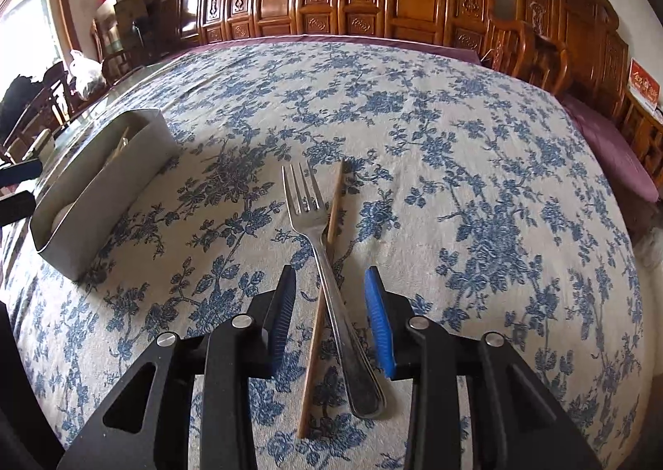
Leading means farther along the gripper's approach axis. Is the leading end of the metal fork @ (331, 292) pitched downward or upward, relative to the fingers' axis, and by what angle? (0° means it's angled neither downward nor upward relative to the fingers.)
36 degrees upward
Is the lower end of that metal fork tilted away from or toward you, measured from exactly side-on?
toward me
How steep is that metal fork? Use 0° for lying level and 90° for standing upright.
0 degrees
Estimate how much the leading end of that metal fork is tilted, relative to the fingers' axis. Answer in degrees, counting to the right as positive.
-20
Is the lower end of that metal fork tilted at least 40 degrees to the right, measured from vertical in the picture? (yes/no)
no
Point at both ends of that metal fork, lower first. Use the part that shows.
(373, 417) and (292, 164)
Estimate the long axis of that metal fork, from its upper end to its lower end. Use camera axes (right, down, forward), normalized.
(0.28, 0.80, -0.54)
